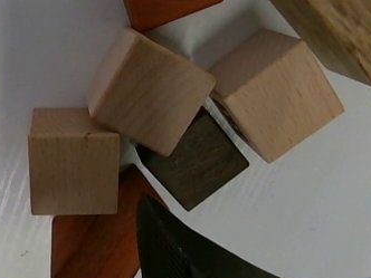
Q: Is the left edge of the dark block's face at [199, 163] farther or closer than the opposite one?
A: Closer.
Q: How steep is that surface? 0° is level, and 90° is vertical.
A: 1 degree.
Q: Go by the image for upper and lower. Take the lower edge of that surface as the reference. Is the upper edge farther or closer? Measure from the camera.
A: Closer.
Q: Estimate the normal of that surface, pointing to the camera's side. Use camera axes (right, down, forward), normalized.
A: x=0.26, y=0.38, z=-0.89
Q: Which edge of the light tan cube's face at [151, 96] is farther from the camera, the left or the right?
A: Right.
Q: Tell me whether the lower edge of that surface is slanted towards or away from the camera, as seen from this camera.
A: Away.
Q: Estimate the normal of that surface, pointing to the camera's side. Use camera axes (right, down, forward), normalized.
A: x=0.23, y=0.37, z=-0.90
